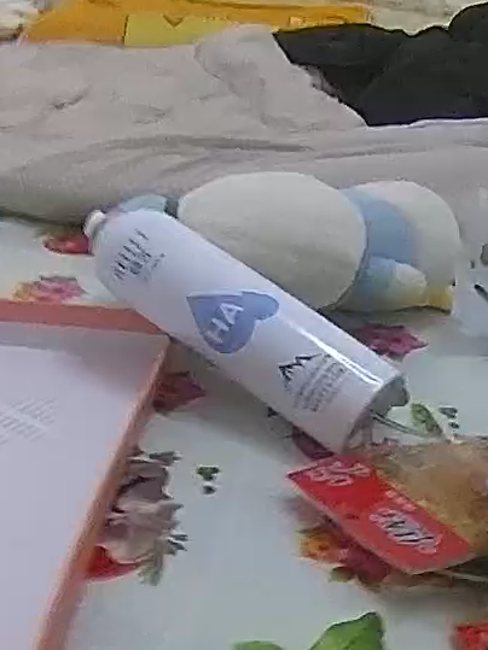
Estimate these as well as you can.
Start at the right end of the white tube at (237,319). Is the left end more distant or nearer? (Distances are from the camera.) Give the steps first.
Ends: left (91,216); right (383,428)
Axis, right to left (right, down, forward): [-0.73, -0.55, 0.40]
Result: More distant.

